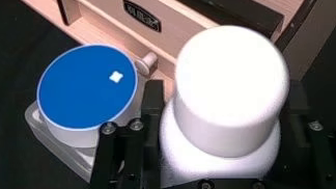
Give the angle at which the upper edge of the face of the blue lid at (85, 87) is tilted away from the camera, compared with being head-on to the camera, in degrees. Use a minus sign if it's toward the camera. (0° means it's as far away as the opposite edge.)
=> 34
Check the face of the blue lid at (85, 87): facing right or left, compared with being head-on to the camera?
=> Left
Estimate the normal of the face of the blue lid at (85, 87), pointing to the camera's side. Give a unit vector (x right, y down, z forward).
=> (-0.07, -0.53, -0.85)
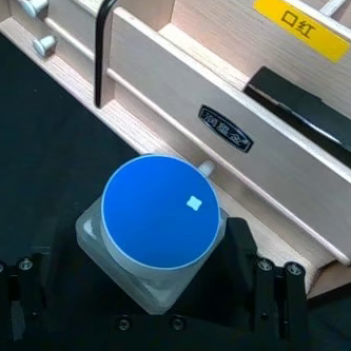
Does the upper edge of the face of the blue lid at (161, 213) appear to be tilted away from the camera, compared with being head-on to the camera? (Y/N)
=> Y
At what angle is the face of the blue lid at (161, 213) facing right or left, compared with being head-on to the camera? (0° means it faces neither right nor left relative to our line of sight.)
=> 6° right
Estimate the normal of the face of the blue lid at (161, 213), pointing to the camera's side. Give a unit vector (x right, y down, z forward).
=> (0.13, -0.44, -0.89)
